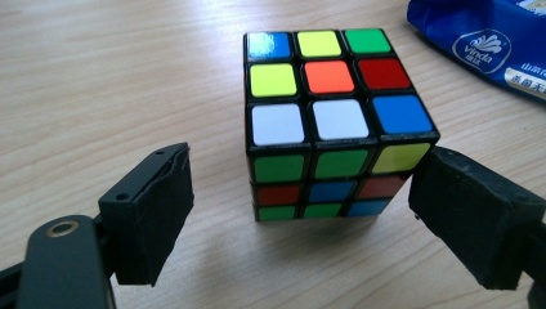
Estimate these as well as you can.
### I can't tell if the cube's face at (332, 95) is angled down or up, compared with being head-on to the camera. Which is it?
up

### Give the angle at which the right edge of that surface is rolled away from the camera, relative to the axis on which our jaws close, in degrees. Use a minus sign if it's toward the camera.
0

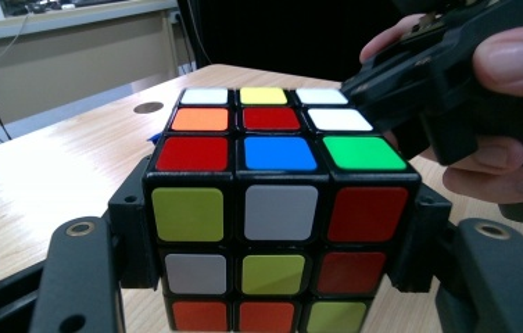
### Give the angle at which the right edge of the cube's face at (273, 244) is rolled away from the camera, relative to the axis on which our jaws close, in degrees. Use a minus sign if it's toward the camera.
0

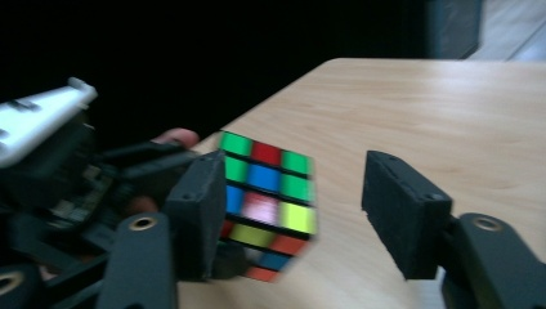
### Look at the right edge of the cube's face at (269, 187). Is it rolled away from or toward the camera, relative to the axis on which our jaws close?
away

